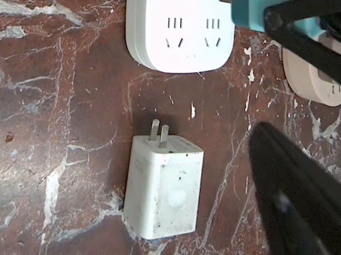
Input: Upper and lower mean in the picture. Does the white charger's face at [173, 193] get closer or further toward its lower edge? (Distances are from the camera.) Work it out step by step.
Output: Normal (right, down, forward): [0.65, 0.31, -0.69]
Result: Further.
